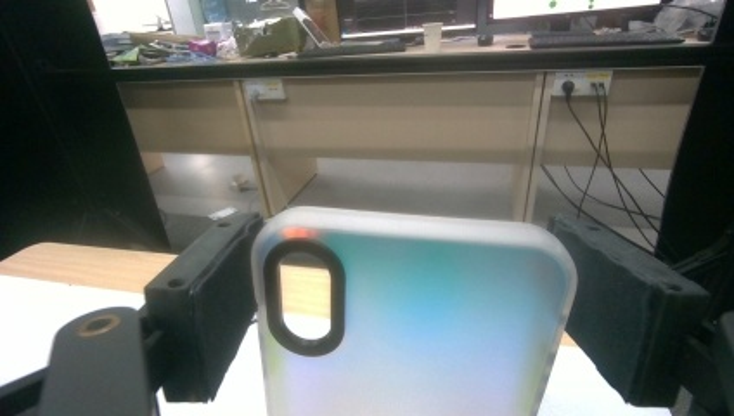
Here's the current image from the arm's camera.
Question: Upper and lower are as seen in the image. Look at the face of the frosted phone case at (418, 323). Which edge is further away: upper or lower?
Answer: Lower

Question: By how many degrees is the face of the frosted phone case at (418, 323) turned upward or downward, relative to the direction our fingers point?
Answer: 2 degrees down

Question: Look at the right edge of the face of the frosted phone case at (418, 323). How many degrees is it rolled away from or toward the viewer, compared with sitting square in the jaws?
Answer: 3 degrees toward

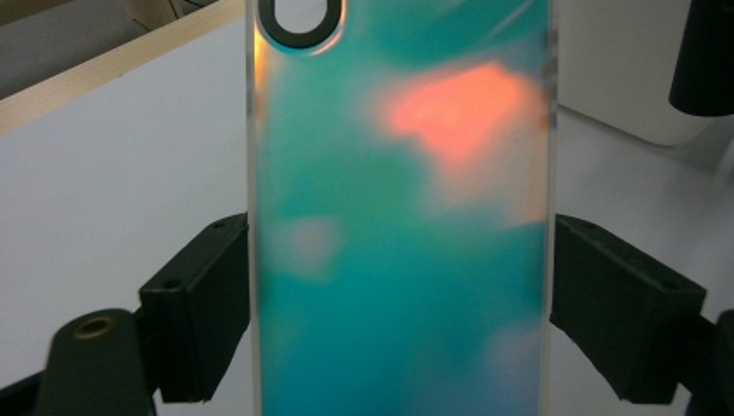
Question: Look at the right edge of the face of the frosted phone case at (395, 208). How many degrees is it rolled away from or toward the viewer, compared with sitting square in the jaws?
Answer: 1 degree toward

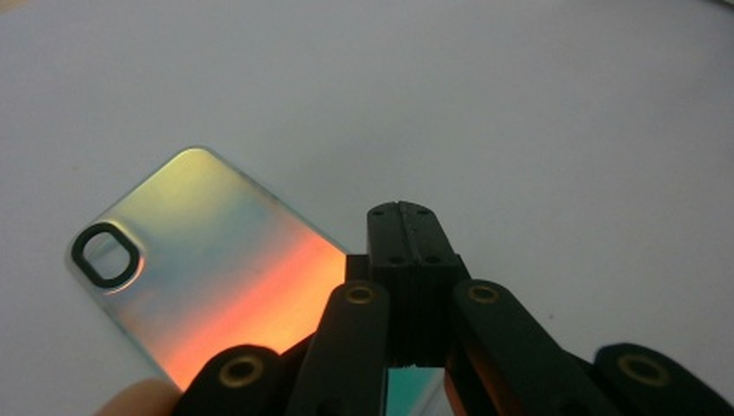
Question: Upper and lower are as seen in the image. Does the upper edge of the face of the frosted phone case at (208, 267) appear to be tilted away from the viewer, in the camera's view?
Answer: Yes

